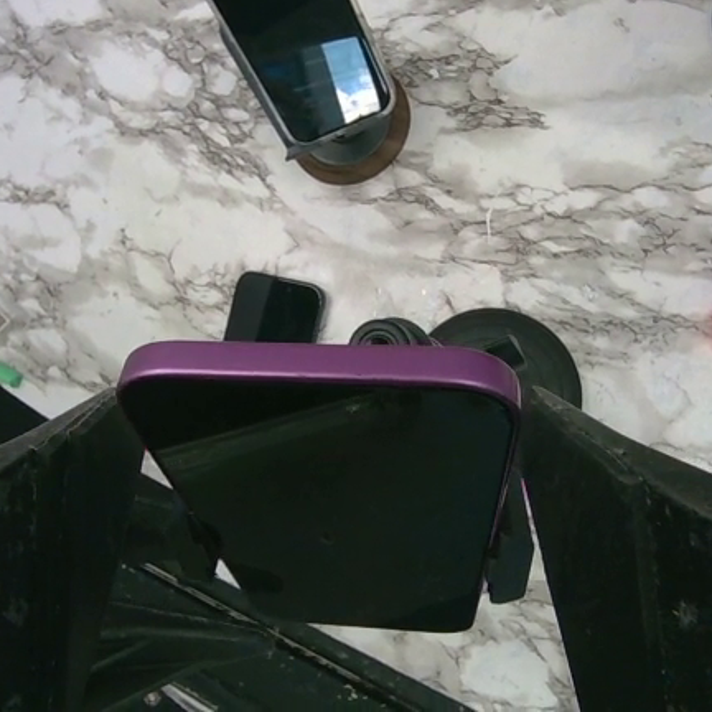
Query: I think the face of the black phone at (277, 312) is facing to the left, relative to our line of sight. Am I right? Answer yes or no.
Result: yes
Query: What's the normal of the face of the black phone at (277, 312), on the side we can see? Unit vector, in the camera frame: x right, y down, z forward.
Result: [-0.32, -0.06, -0.95]
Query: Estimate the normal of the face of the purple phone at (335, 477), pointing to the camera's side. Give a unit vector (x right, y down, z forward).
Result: [-0.08, 0.72, -0.69]
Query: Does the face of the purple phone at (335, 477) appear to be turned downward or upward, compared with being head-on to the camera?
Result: down
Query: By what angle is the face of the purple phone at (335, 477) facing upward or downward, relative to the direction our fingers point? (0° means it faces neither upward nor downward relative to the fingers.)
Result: up by 7 degrees
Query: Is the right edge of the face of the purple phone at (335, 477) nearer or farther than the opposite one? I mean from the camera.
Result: nearer
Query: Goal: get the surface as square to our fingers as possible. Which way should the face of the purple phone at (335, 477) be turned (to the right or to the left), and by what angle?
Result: turn it right by 5 degrees
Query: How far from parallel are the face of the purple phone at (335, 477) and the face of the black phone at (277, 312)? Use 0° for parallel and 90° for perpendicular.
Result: 50 degrees
